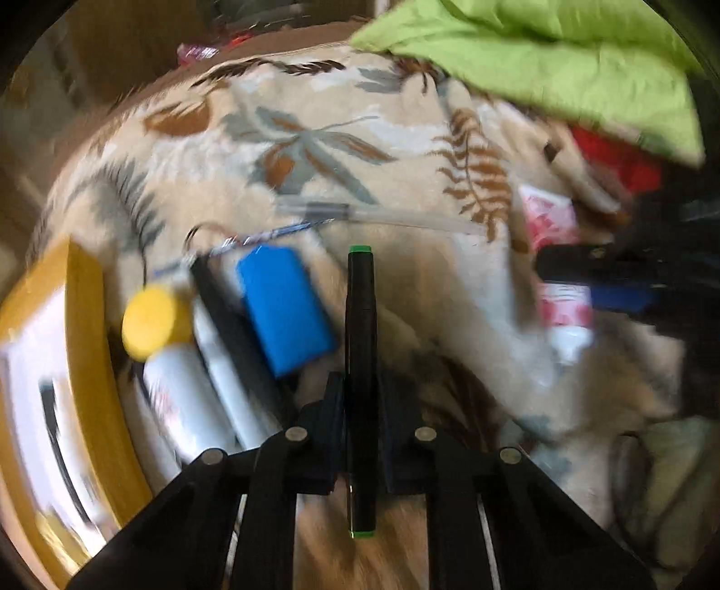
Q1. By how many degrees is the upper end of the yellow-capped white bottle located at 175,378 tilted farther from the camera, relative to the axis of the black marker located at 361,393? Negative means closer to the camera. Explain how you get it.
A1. Ends: upper 146,287; lower 216,462
Axis, lower to upper (right, down, forward): [-0.53, -0.81, 0.25]
Other ends: upper 360,246; lower 362,538
Other axis, lower to upper: [-0.01, -0.92, 0.38]
Result: 15

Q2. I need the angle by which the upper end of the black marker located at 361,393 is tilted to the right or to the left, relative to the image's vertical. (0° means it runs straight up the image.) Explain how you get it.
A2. Ends: upper 360,246; lower 362,538
Result: 0 deg

